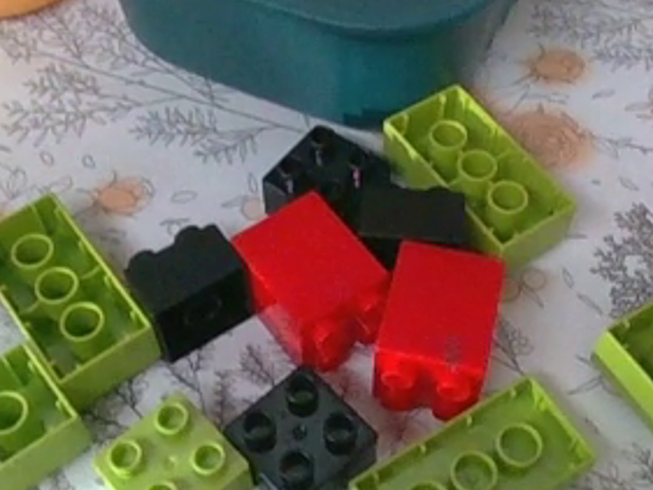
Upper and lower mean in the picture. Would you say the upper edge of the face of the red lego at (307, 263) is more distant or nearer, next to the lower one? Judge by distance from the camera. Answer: More distant
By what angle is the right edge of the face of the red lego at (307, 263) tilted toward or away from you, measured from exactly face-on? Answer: Toward by 3°
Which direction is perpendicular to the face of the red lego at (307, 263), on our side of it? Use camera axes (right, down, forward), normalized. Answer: (-0.03, -0.54, -0.84)
